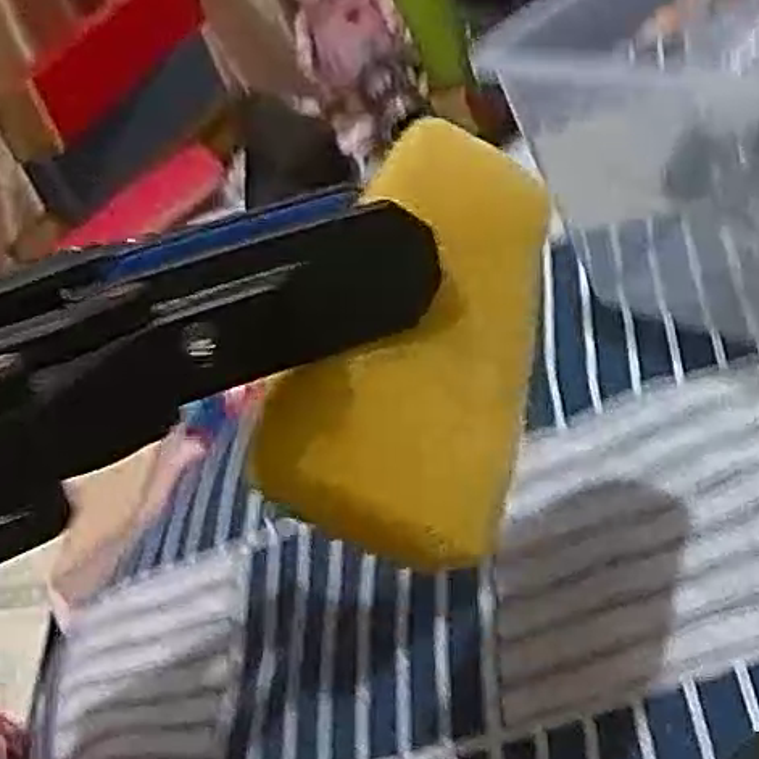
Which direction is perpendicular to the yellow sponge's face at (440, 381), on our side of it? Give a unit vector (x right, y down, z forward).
x=0.11, y=-0.03, z=-0.99
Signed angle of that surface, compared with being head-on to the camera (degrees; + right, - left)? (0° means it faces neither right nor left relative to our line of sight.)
10
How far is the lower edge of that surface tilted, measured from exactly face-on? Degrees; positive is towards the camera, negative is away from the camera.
1
